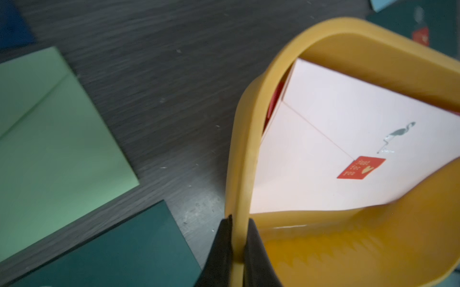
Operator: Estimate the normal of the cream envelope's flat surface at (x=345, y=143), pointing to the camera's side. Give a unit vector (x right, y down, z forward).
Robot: [0.17, 0.57, -0.80]
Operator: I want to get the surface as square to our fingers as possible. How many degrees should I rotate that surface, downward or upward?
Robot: Turn it 7° upward.
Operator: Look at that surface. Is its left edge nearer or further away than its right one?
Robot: Nearer.
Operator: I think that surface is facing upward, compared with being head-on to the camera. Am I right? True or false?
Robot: False.
